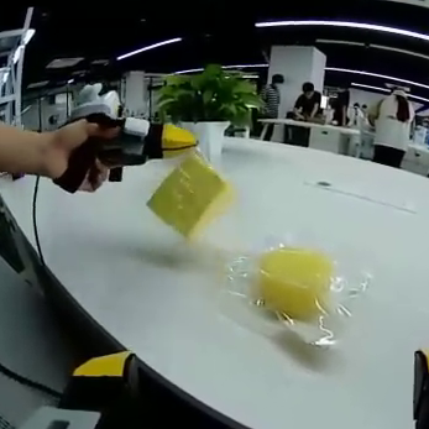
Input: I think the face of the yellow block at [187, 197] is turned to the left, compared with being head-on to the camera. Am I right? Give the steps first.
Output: Normal (right, down, forward): x=-0.08, y=0.00, z=-1.00
Result: yes
